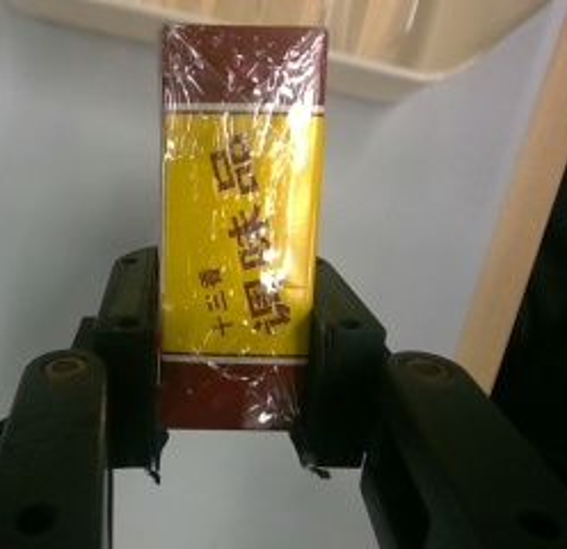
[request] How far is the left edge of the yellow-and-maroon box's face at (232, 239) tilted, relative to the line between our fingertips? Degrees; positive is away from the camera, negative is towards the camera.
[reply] 2
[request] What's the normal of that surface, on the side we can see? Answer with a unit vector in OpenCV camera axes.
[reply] [0.18, 0.09, -0.98]
